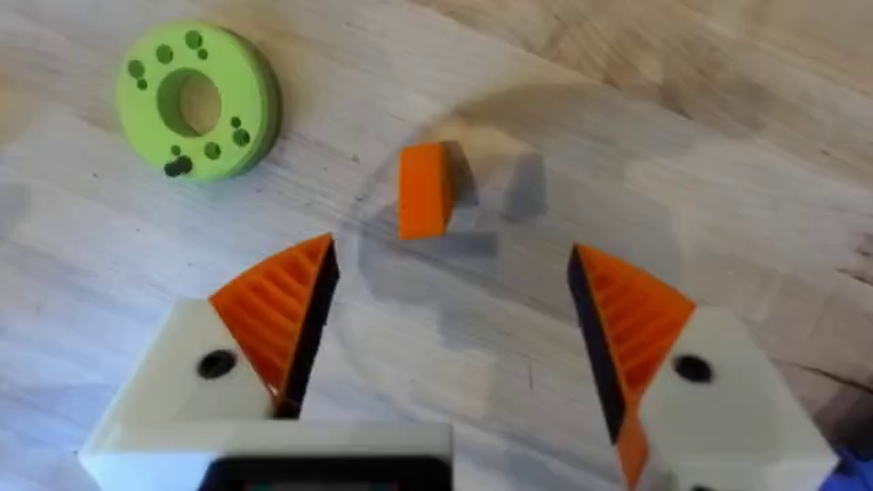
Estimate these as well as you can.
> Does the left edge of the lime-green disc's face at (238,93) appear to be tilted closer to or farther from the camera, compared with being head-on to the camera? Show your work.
Normal (right, down, forward): x=-0.08, y=0.21, z=-0.97
Result: farther from the camera
